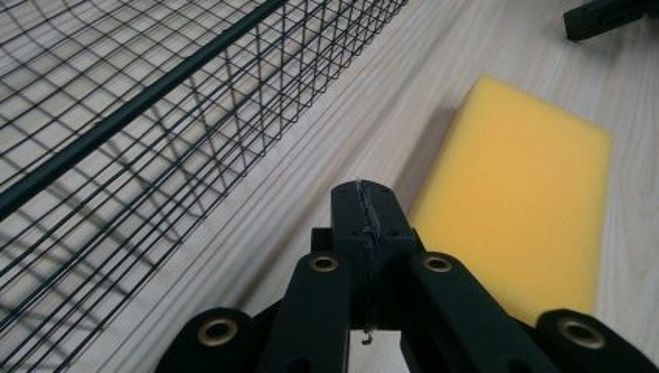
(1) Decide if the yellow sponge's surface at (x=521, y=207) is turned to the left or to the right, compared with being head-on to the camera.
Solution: right
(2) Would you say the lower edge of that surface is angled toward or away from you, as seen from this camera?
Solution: toward
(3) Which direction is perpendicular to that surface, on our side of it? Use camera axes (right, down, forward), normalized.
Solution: x=0.12, y=-0.48, z=-0.87
